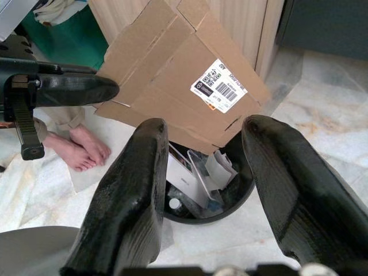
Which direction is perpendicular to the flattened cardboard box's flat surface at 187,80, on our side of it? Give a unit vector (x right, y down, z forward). x=0.40, y=0.75, z=-0.53
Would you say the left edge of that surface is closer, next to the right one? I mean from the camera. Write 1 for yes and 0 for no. 1
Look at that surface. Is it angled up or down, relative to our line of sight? down
